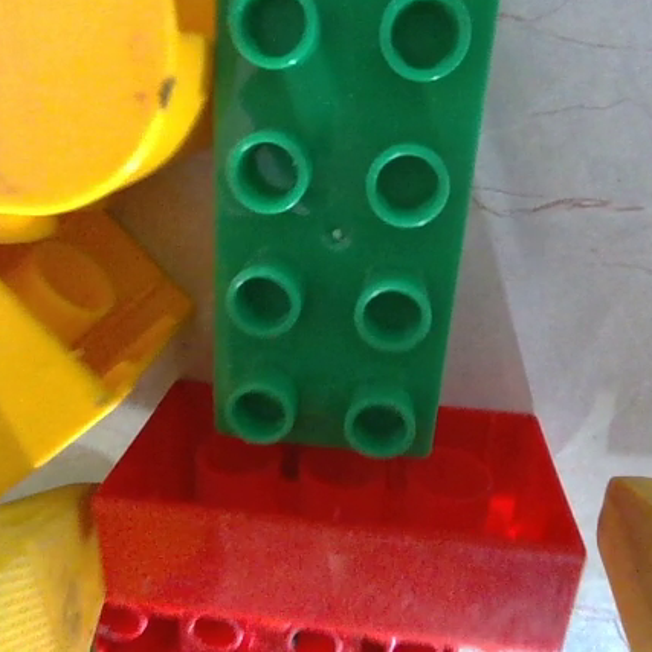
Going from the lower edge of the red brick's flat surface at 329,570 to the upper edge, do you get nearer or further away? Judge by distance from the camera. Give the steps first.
Normal (right, down, forward): x=-0.10, y=0.31, z=-0.94
Result: nearer
